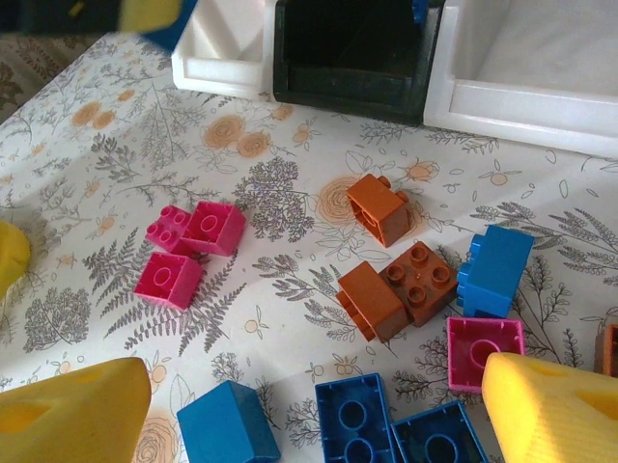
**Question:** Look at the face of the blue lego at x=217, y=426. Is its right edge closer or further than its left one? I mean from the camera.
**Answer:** Closer

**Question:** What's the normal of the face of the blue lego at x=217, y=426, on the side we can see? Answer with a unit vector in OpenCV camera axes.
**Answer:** x=-0.32, y=-0.51, z=-0.80

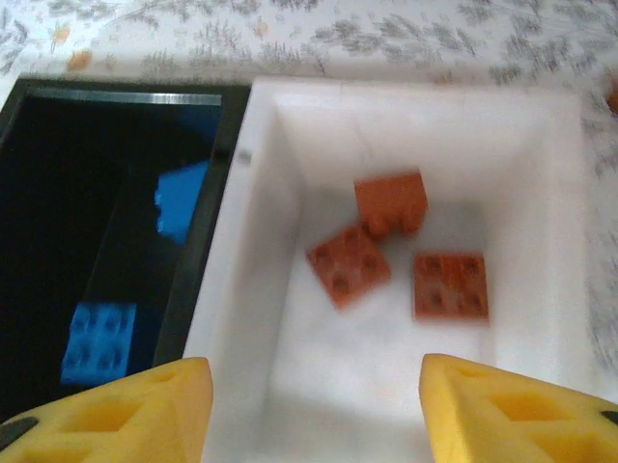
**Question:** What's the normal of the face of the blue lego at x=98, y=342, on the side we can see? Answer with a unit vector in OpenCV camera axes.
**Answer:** x=-0.17, y=-0.29, z=-0.94

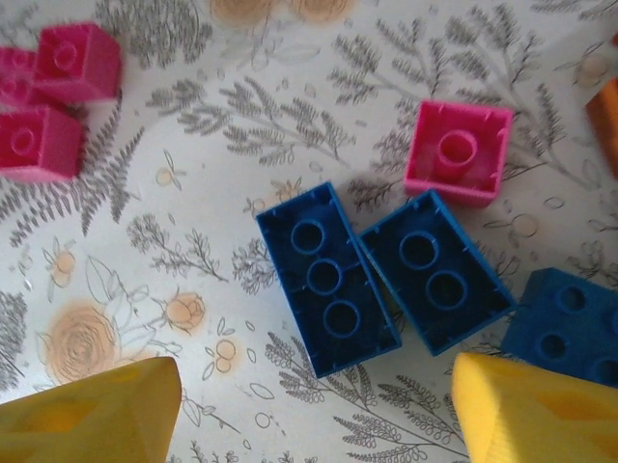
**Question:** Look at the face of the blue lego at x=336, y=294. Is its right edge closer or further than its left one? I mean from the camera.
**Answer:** Closer

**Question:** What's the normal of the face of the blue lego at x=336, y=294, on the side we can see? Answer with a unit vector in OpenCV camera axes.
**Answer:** x=-0.23, y=-0.20, z=-0.95

